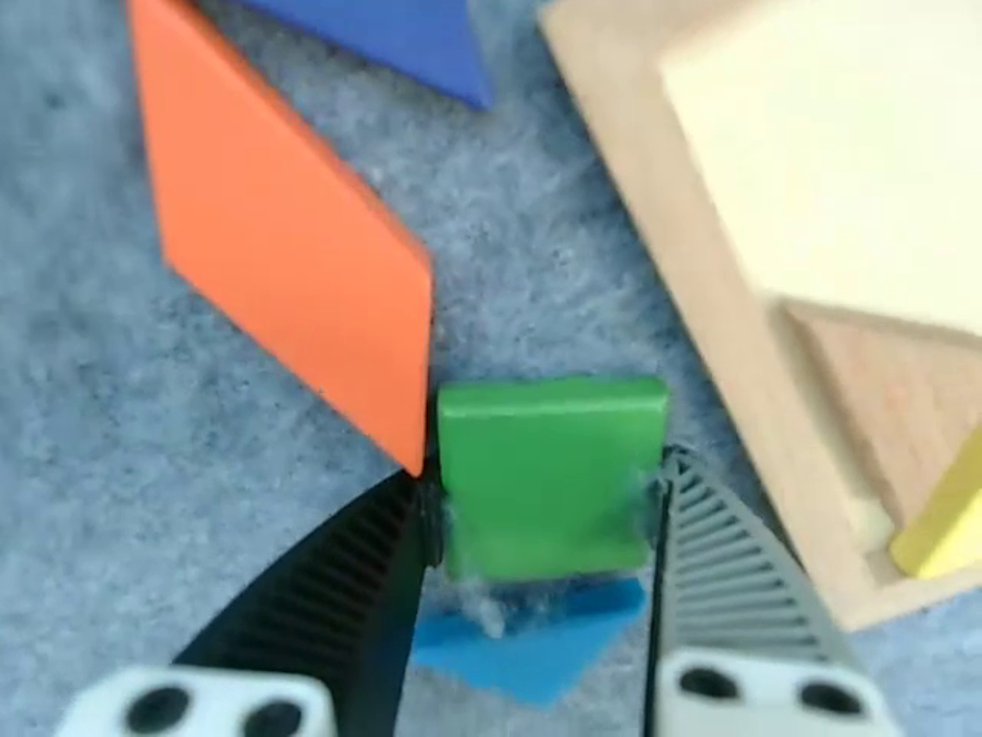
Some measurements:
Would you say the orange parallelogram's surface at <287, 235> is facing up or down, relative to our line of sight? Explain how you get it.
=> Normal (right, down, forward): [0.00, 0.50, -0.87]
Result: Down
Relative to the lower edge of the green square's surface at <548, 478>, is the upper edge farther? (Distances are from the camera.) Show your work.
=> Normal (right, down, forward): [0.03, 0.50, -0.86]
Result: No
